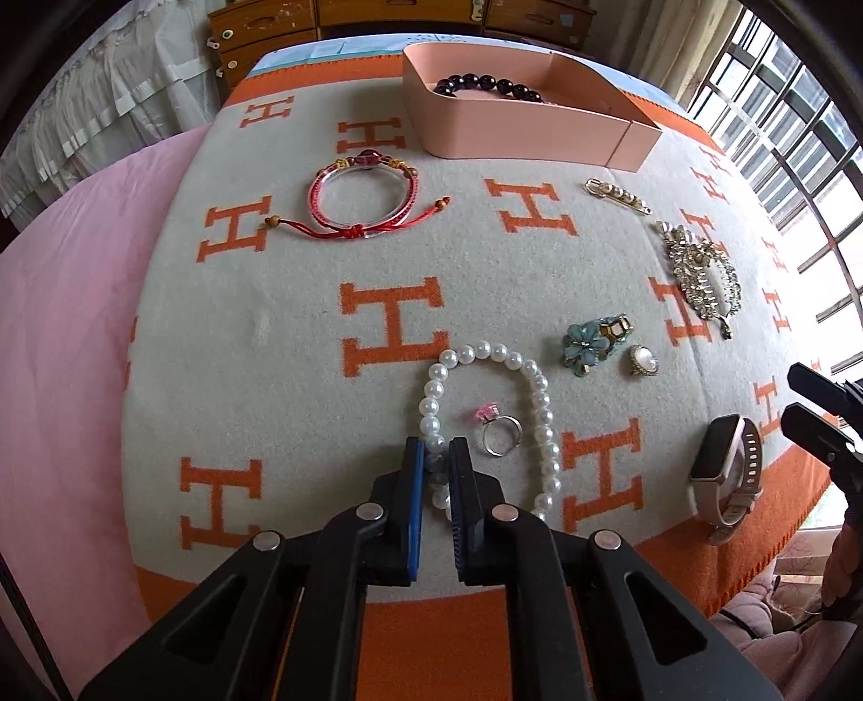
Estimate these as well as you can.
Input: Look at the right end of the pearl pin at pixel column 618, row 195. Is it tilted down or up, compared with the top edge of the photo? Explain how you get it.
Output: Ends: right column 651, row 210; left column 584, row 182
Result: Down
